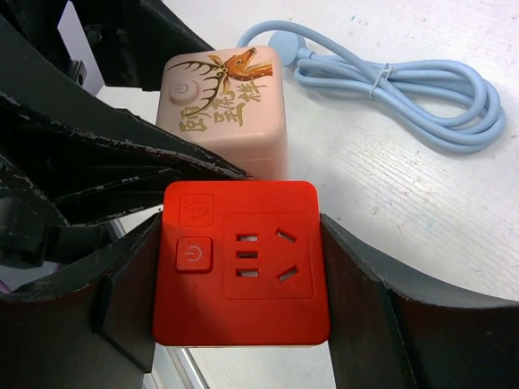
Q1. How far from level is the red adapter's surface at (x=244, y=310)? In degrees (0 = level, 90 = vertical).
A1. 34°

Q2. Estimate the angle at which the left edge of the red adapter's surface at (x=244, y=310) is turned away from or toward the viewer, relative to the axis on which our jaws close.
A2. 0°

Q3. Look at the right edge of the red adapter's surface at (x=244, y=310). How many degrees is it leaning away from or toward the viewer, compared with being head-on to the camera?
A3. 0°

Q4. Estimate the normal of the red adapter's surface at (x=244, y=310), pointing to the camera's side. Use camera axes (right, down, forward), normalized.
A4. [0.04, -0.37, -0.93]

